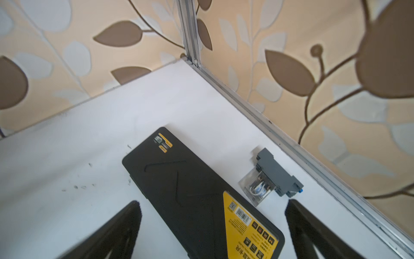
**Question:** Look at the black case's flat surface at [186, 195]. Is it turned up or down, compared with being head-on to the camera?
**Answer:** Up.

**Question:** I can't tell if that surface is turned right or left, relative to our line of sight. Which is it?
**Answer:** Left.

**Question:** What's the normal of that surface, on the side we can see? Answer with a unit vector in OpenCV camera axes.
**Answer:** [-0.07, -0.60, -0.80]

